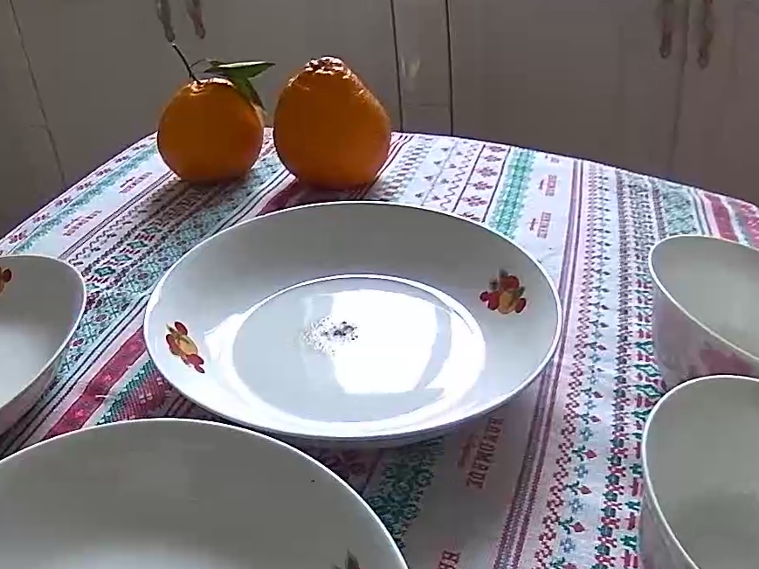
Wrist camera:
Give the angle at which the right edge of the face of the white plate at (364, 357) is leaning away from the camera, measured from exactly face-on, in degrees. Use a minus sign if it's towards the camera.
-5
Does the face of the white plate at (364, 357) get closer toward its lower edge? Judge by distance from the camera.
Yes.
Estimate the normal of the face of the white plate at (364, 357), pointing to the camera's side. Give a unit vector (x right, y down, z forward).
(-0.05, -0.85, -0.53)
